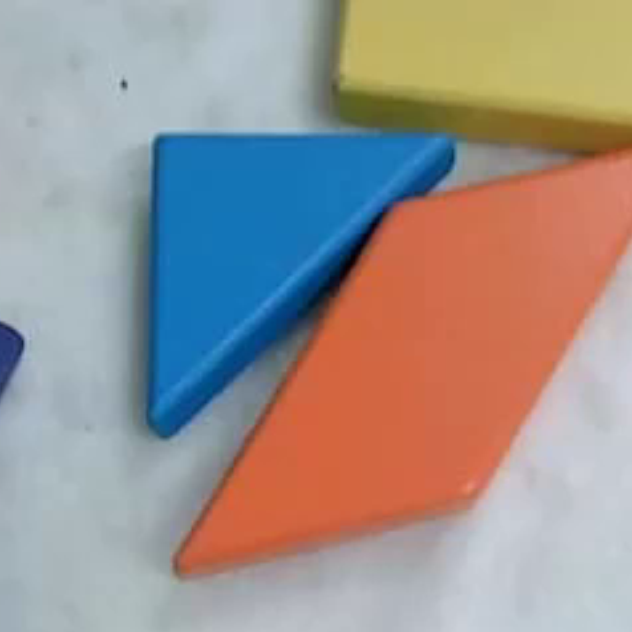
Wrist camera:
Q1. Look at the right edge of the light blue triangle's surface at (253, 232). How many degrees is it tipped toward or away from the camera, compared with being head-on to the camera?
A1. Toward by 11°.

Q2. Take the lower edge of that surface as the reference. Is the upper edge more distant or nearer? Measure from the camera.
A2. More distant.

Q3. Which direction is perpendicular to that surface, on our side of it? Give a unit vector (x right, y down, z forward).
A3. [-0.13, -0.36, -0.92]

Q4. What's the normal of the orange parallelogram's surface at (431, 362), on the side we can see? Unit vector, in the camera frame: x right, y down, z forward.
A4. [-0.09, -0.35, -0.93]

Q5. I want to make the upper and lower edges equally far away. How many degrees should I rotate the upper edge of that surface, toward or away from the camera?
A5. Turn it toward the camera by 18°.

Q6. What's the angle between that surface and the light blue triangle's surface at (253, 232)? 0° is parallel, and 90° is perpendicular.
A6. 3°.

